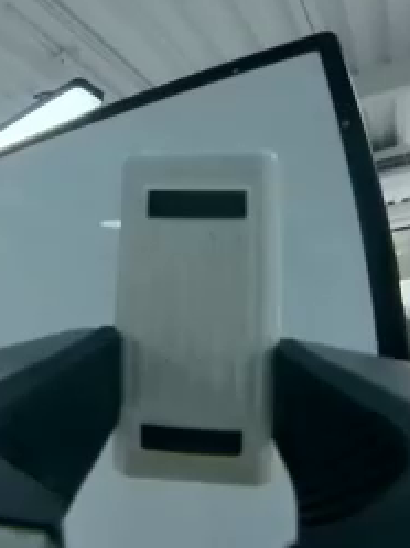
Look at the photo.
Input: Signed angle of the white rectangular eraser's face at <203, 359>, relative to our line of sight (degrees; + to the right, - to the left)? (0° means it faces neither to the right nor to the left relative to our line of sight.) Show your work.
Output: Normal (right, down, forward): (-0.11, 0.15, -0.98)
Result: -7
